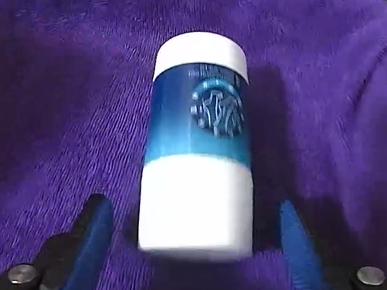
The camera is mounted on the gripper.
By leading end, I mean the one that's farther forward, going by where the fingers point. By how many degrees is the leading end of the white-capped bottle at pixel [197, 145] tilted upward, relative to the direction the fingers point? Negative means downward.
46
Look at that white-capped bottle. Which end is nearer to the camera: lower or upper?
Lower
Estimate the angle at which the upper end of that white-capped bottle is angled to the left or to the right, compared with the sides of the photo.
5 degrees right
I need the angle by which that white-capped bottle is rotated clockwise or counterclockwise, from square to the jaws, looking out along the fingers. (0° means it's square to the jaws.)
6 degrees CW
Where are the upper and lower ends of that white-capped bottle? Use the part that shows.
[206, 32] and [187, 259]
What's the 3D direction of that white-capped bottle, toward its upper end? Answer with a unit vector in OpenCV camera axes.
(0.08, -0.91, 0.39)
